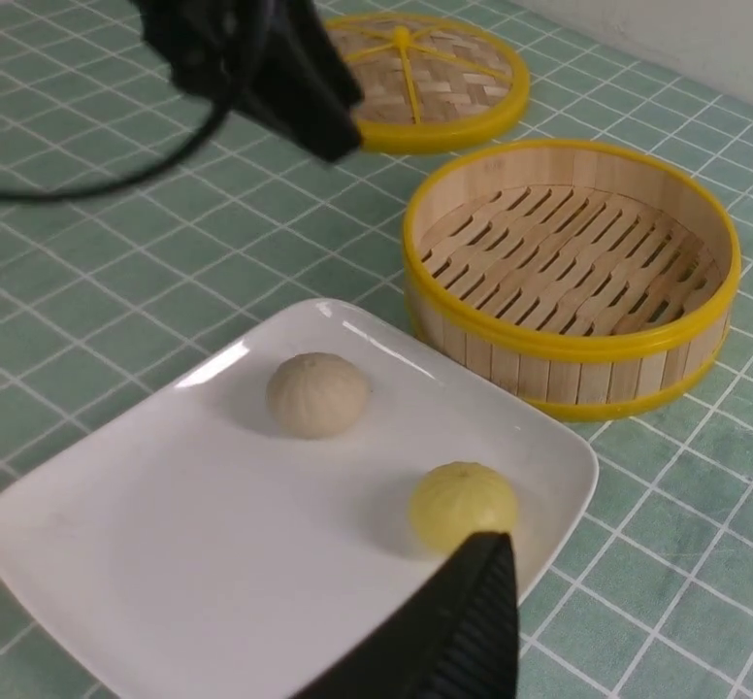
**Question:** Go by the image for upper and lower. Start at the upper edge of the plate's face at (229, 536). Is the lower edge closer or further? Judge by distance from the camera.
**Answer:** closer

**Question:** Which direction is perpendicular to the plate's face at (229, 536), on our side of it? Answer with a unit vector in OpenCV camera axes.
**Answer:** x=-0.05, y=-0.70, z=-0.71

